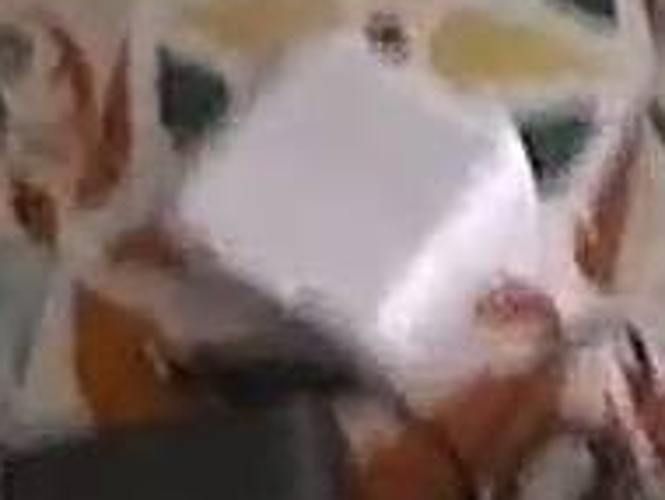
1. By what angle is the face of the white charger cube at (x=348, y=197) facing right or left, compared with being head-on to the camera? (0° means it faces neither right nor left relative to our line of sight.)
left by 8°
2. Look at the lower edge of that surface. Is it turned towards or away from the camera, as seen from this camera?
towards
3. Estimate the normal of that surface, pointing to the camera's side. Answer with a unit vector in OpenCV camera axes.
[-0.13, -0.35, -0.93]
